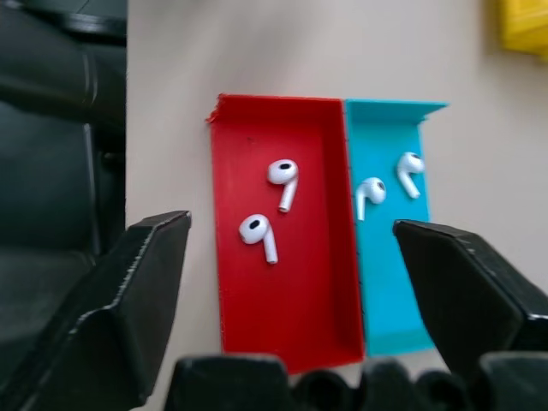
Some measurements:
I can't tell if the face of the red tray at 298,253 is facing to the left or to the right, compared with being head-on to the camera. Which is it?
To the right

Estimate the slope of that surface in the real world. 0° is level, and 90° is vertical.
0°

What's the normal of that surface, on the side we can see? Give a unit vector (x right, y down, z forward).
(0.24, -0.12, -0.96)

